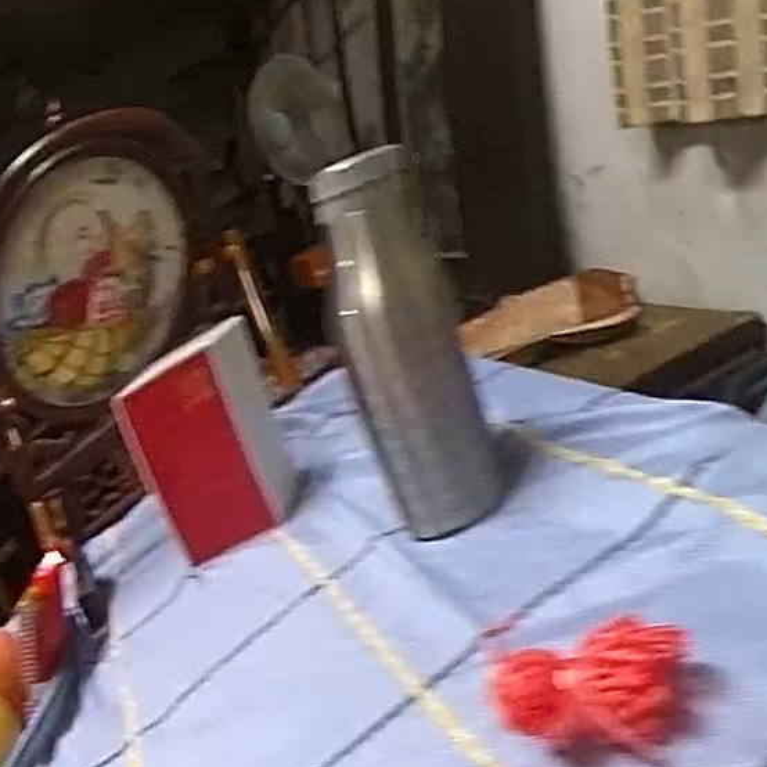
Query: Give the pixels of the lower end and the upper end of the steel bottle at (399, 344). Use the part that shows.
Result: (460, 532) and (357, 152)
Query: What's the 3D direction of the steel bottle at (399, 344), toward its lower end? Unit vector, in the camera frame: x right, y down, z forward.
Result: x=0.35, y=0.93, z=0.09
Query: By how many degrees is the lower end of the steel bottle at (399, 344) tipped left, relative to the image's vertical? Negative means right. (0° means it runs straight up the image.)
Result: -15
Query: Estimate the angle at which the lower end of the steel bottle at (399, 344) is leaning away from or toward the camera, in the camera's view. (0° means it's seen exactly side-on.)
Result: away from the camera by 3 deg
